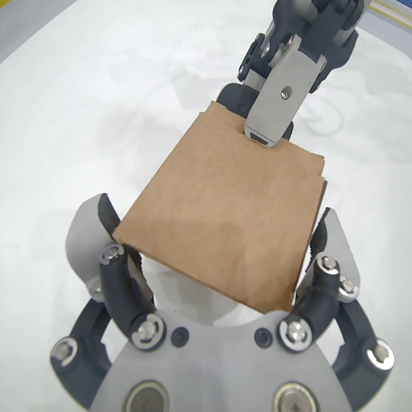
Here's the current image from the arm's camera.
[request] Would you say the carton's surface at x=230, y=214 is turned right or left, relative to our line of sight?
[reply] Right.
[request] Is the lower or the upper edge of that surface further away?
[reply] The upper edge.
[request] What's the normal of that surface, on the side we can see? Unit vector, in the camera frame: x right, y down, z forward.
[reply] [0.11, -0.36, -0.93]
